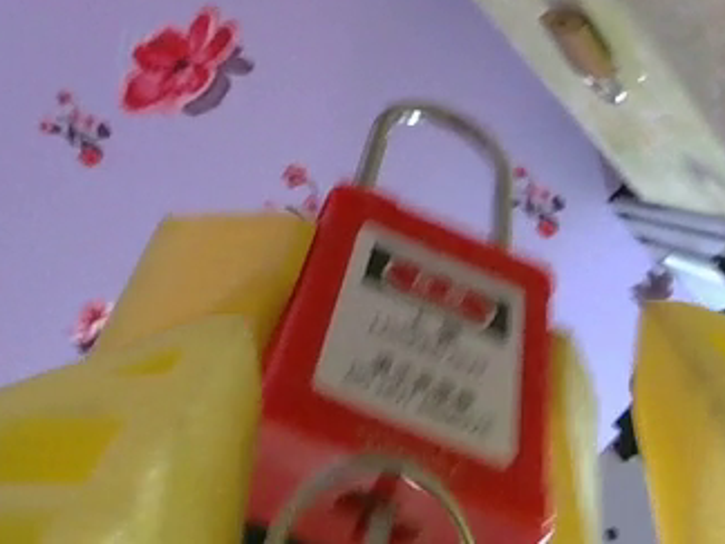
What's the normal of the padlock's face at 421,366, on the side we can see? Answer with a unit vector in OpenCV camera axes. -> [0.35, -0.61, -0.71]
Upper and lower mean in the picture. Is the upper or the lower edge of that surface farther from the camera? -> Upper.
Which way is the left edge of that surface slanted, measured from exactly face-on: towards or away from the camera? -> Towards.
